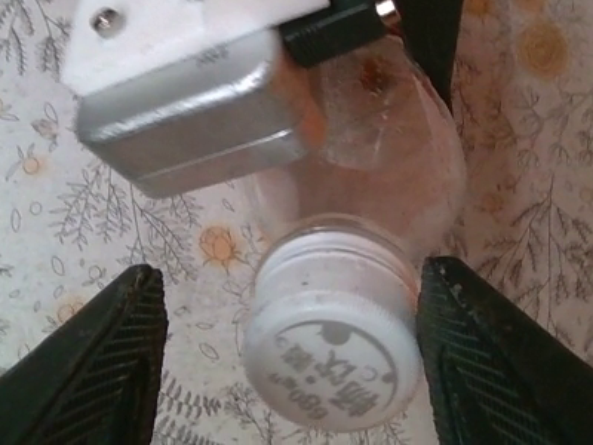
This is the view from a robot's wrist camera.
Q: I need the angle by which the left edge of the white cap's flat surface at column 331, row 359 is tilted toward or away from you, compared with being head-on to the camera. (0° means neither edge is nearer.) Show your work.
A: Normal (right, down, forward): [-0.10, 0.55, -0.83]
Result: 4 degrees away.
